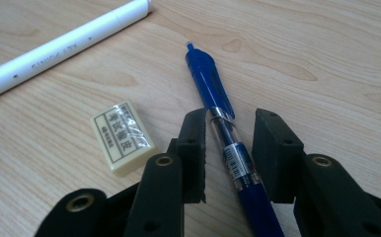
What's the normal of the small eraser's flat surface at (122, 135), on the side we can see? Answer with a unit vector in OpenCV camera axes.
[-0.08, -0.46, -0.88]
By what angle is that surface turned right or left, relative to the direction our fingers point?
Left by 1°.
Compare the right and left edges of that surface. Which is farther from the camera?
The left edge.
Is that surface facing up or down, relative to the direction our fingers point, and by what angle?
Up by 45°.
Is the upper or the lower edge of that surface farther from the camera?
The upper edge.
